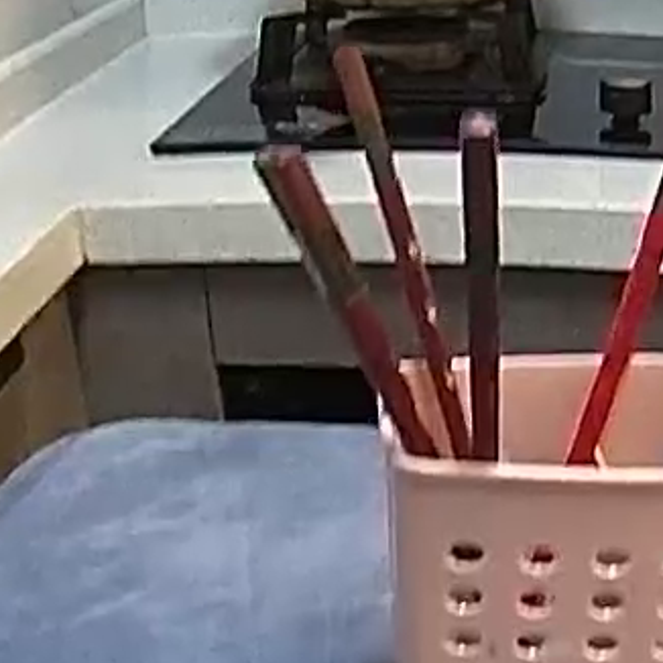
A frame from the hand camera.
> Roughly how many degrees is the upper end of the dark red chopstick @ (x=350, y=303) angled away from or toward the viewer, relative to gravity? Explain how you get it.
Ends: upper (x=271, y=147); lower (x=426, y=461)
Axis, lower to upper (right, down, forward): [-0.40, -0.79, -0.46]
Up: [-0.04, -0.91, -0.41]
Result: 6 degrees toward.
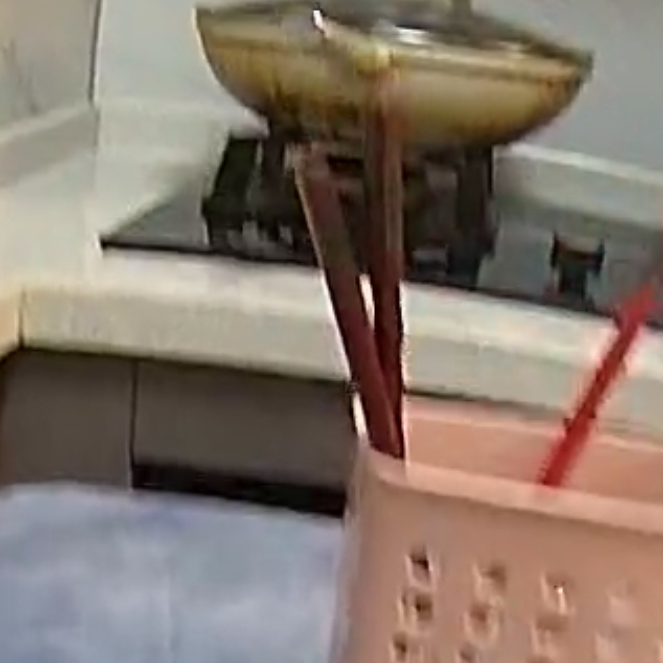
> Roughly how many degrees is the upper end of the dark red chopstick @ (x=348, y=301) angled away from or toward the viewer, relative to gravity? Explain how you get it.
Ends: upper (x=304, y=145); lower (x=391, y=459)
Axis, lower to upper (right, down, forward): [-0.25, -0.92, -0.31]
Up: [0.13, -0.95, -0.28]
Result: 4 degrees toward.
